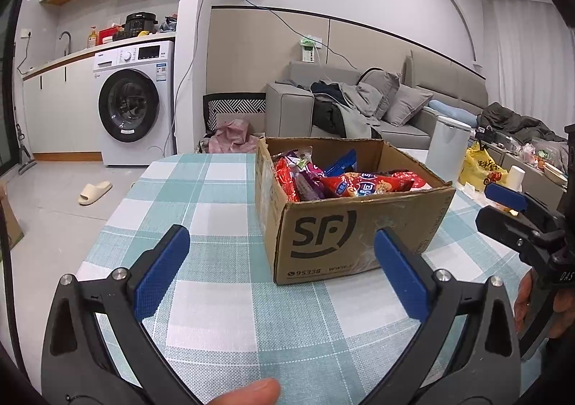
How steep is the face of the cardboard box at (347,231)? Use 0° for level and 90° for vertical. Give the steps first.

Normal (right, down, forward): [0.16, 0.54, -0.82]
Up: [0.10, -0.83, -0.55]
Result: 89°.

